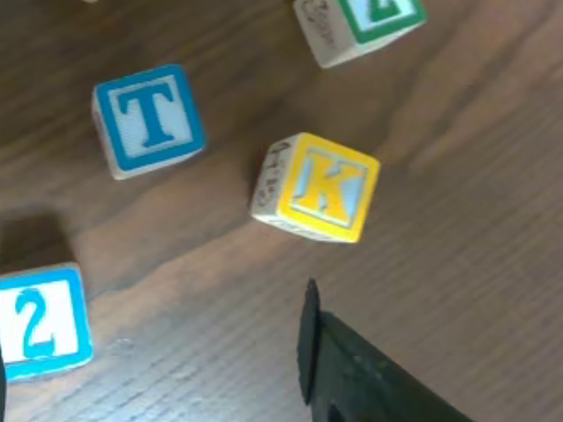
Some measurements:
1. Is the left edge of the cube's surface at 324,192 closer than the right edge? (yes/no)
Yes.
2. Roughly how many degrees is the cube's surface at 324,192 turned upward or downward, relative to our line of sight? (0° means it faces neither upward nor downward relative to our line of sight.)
Upward by 5°.
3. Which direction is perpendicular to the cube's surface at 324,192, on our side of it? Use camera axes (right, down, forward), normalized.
(0.34, -0.05, -0.94)
